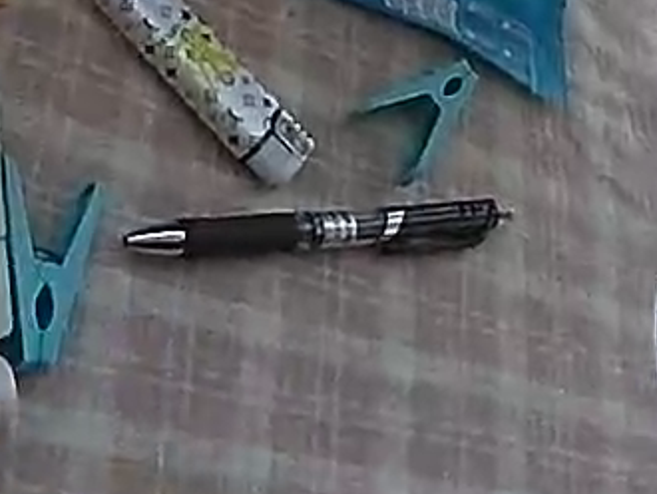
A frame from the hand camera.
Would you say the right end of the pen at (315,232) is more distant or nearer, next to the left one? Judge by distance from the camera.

more distant

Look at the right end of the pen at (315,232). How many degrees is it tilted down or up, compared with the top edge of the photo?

up by 3 degrees

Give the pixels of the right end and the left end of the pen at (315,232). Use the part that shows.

(507,221) and (124,238)

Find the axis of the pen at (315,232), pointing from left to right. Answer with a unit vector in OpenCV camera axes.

x=0.77, y=-0.04, z=0.64

